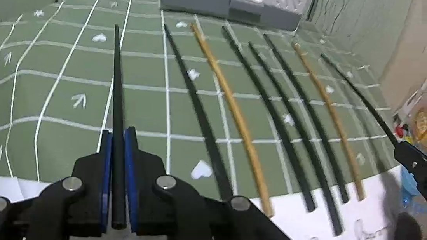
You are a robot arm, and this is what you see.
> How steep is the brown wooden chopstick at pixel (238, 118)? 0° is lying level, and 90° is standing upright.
1 degree.
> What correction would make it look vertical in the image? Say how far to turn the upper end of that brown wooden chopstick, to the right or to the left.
Turn it right by 22 degrees.
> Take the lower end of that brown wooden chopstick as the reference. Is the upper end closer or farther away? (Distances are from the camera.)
Farther away.
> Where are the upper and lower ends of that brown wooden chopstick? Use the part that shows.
(192, 23) and (271, 216)
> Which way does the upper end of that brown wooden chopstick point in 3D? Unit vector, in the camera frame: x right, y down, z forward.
(-0.29, -0.79, 0.54)
